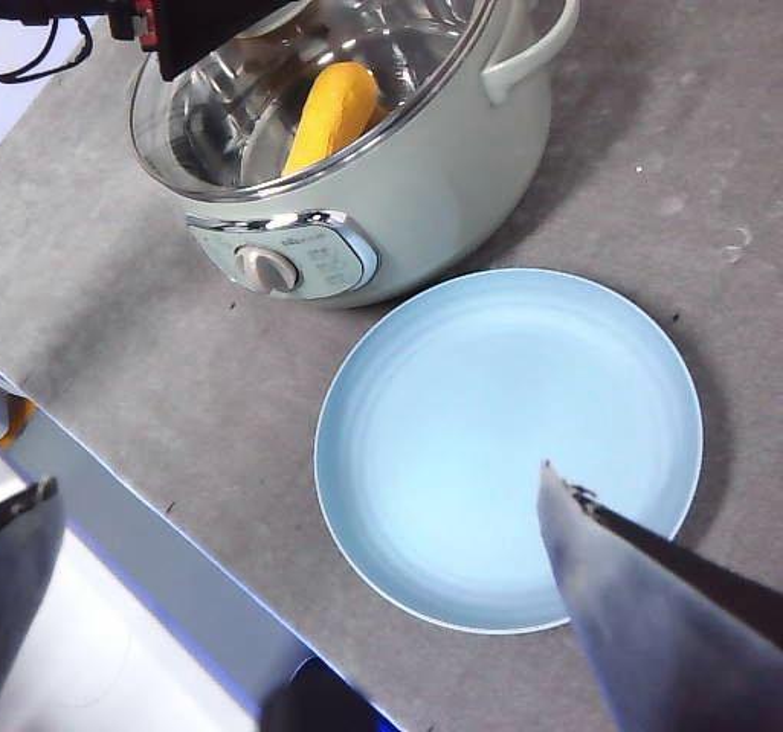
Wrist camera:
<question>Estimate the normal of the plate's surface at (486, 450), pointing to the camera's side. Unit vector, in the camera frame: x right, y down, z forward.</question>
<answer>[-0.36, -0.42, -0.84]</answer>
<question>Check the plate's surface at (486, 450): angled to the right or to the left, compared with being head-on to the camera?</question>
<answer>Left</answer>
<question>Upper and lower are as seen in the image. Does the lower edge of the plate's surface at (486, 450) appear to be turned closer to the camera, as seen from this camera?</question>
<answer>Yes</answer>
